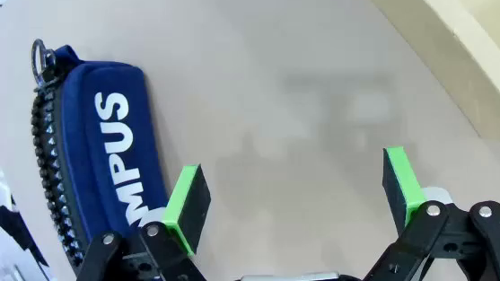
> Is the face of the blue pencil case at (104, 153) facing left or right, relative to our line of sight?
right
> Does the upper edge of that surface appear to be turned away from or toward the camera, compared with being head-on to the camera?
away
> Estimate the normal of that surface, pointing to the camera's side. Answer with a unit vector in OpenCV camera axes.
(0.89, -0.19, -0.41)
